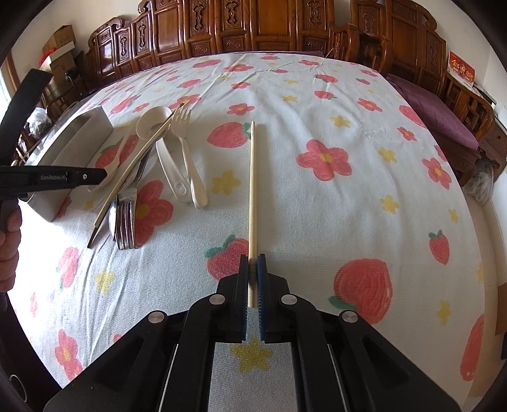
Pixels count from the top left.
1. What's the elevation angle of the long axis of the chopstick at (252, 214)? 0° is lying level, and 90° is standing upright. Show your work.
Ends: upper (253, 121); lower (252, 307)
Axis, lower to upper (right, down, forward): [0.00, -0.82, 0.57]
Up: [-0.07, -0.55, -0.83]
Result: 1°.
